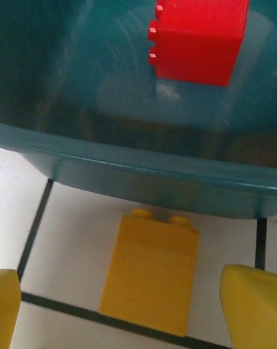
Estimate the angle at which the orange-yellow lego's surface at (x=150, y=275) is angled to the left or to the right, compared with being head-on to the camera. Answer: To the left by 1 deg.
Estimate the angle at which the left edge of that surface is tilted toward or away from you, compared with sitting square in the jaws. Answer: Away from me by 7 deg.
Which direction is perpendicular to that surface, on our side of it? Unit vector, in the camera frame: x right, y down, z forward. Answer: [-0.06, -0.40, -0.91]
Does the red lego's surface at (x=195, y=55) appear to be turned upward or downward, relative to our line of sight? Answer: Downward.
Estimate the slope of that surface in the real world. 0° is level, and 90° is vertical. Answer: 87 deg.
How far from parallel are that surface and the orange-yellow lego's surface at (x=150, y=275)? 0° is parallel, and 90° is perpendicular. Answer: 88 deg.
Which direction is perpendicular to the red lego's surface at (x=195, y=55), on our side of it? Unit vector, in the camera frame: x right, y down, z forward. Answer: [-0.24, 0.88, -0.41]
